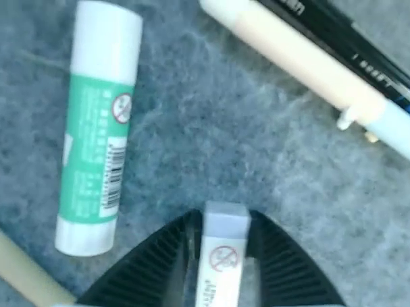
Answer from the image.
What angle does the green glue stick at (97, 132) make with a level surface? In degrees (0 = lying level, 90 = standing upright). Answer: 1°
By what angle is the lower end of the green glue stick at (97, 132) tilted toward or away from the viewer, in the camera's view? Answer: away from the viewer by 10°
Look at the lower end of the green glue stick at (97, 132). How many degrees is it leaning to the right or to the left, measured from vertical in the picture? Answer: to the left by 5°
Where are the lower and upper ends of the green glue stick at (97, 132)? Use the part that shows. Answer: (86, 256) and (108, 3)
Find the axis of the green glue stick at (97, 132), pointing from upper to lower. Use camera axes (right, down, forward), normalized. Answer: (-0.15, 0.97, 0.17)
